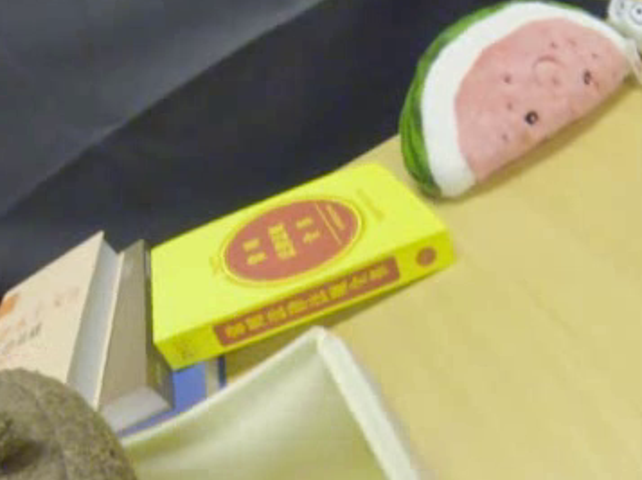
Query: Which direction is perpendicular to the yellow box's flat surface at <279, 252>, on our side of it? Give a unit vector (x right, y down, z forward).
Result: [-0.26, -0.78, -0.57]
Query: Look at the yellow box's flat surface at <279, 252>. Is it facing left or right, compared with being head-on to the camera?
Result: left
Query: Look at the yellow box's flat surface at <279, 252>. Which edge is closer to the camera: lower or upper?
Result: lower
